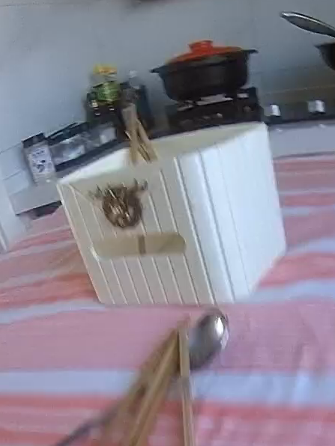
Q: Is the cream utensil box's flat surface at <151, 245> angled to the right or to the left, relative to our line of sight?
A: To the left
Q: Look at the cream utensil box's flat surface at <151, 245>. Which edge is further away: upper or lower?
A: The lower edge
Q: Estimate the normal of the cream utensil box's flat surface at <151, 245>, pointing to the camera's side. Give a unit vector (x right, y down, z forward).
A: x=-0.51, y=0.40, z=-0.77
